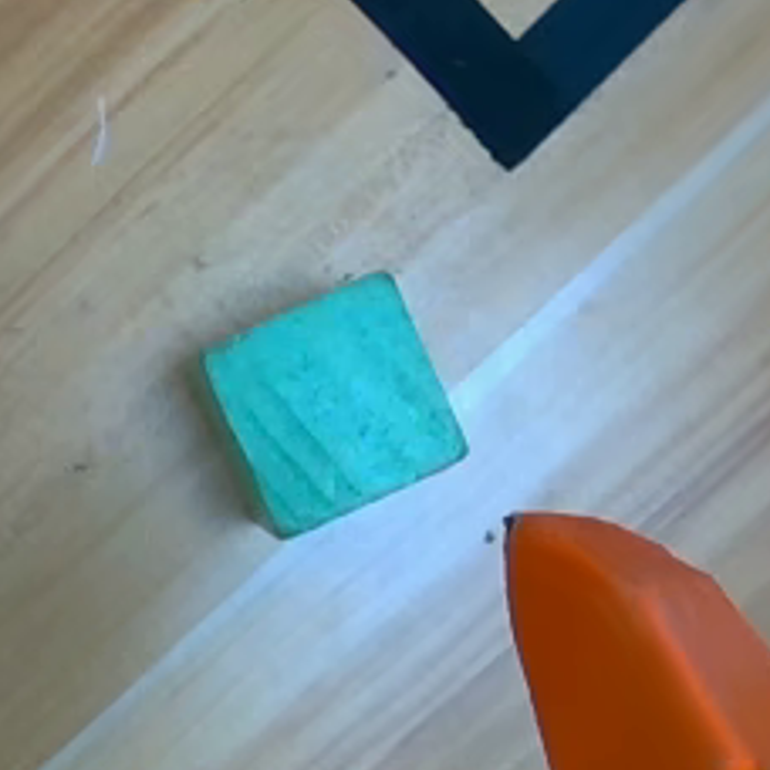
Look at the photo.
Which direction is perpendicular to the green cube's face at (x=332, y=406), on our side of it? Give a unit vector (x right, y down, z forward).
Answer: [0.20, -0.04, -0.98]
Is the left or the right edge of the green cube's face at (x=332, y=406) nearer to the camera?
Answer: The left edge.
